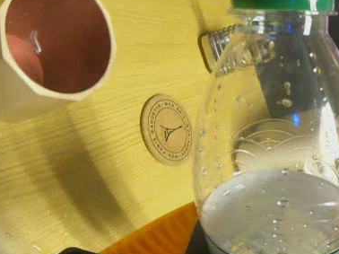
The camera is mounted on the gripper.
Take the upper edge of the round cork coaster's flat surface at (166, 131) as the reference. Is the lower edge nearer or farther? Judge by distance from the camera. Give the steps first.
Normal (right, down, forward): (0.71, -0.26, -0.65)
Result: Nearer
